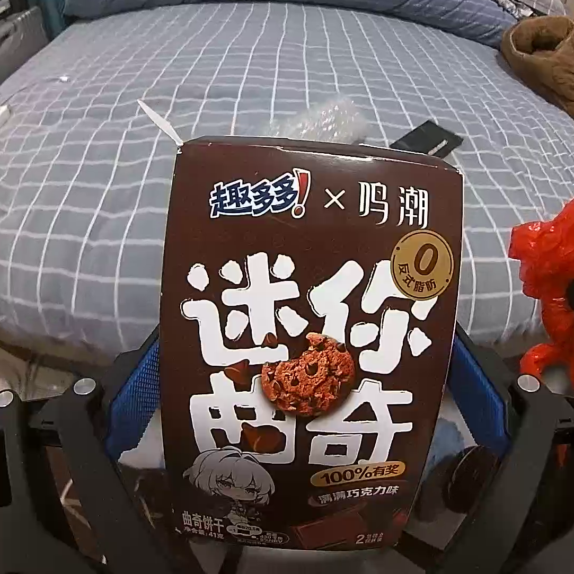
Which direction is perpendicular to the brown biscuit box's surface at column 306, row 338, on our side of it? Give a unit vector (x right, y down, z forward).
[-0.02, 0.10, -0.99]
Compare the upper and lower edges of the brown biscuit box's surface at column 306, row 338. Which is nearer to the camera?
upper
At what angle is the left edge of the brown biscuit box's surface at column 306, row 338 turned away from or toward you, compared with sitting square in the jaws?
1 degree toward
